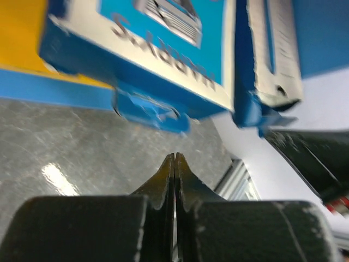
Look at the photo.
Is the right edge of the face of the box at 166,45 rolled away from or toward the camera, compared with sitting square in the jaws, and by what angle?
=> away by 41°
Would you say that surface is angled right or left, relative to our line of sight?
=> right
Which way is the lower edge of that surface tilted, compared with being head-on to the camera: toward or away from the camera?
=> toward
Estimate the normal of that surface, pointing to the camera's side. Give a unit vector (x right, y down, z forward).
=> x=0.64, y=-0.12, z=-0.76
